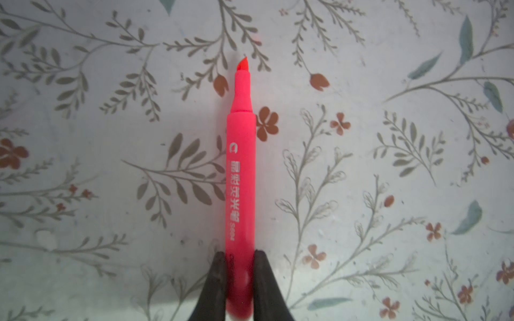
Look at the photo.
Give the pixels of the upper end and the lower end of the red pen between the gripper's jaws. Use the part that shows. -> 242,57 and 238,318
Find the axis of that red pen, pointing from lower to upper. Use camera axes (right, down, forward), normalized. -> (0.02, -1.00, 0.01)
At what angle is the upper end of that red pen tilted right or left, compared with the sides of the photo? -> right by 1 degree
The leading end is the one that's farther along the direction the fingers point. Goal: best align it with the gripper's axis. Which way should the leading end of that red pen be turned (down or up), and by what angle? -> turn it down by 63 degrees
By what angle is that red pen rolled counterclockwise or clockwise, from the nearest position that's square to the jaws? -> clockwise by 1 degree
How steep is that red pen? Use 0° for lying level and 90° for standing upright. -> 3 degrees
